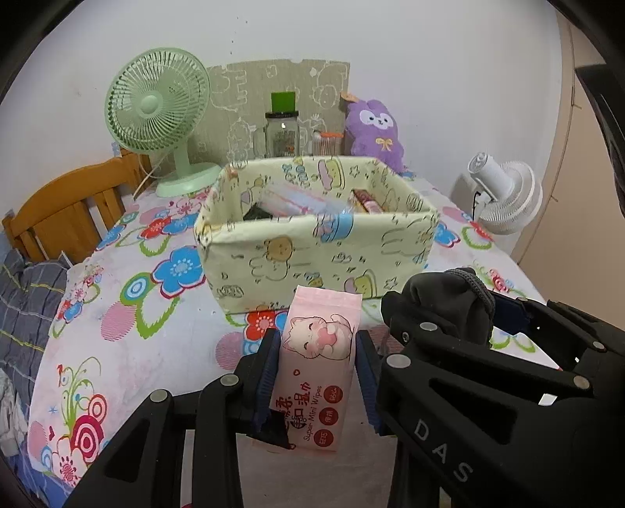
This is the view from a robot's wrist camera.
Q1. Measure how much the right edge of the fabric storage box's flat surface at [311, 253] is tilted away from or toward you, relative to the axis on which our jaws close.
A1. away from me by 11°

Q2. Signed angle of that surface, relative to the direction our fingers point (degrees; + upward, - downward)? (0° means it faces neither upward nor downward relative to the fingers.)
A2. -30

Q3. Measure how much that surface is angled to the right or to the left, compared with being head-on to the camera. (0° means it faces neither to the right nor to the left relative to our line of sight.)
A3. to the right by 14°

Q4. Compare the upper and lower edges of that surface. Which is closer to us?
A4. the upper edge

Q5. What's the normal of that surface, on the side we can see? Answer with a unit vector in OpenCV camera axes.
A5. x=0.19, y=0.64, z=-0.75

